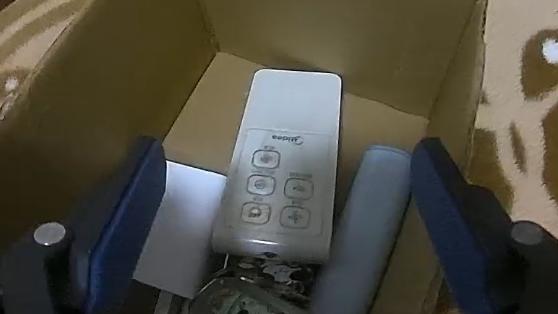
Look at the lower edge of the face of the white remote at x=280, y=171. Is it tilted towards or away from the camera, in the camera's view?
Towards
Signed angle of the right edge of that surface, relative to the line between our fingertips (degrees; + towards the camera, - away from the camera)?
3
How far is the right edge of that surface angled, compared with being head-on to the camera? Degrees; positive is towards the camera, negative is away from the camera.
4
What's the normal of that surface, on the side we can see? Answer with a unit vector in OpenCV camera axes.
x=-0.06, y=-0.59, z=-0.80
